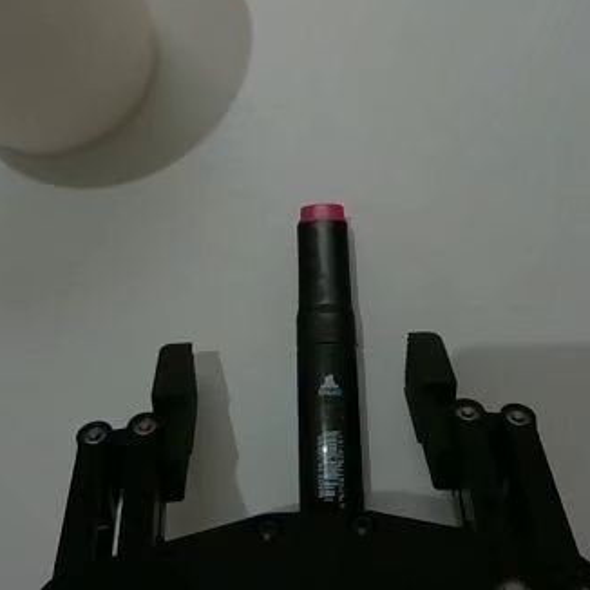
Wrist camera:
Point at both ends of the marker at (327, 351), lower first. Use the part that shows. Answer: (334, 513) and (322, 204)
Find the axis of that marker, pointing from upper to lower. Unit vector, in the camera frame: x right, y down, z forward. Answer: [0.02, 0.99, -0.16]
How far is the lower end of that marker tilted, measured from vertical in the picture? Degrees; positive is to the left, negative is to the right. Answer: -2
